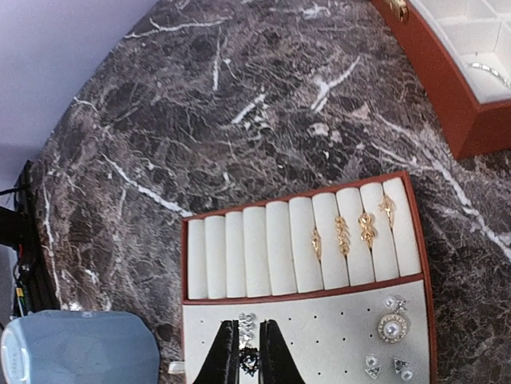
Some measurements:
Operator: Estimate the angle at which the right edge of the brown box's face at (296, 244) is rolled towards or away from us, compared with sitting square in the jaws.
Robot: Towards by 24°
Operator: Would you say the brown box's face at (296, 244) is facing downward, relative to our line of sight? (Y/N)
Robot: N
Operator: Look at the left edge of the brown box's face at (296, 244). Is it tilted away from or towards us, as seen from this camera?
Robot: Away
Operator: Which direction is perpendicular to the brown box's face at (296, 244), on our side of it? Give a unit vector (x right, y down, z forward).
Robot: x=-0.39, y=-0.32, z=-0.86
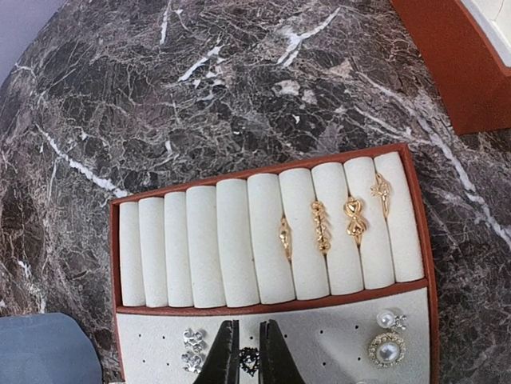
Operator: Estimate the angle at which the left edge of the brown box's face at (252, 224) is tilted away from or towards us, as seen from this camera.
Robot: Away by 15°
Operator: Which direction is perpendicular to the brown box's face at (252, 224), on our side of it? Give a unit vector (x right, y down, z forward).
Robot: x=-0.24, y=-0.23, z=-0.94
